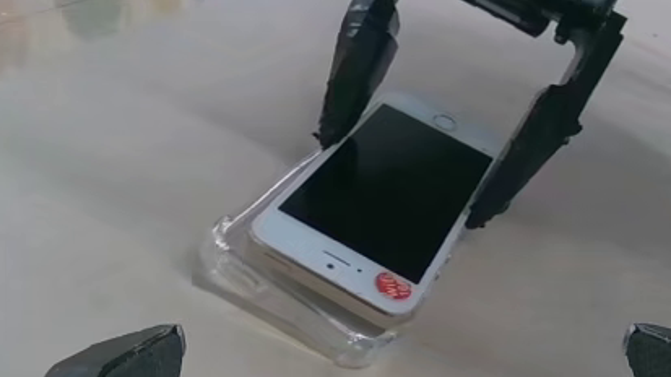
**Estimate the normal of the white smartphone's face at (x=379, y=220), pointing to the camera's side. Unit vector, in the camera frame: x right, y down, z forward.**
x=0.20, y=-0.79, z=-0.58

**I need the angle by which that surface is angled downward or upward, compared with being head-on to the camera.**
51° upward

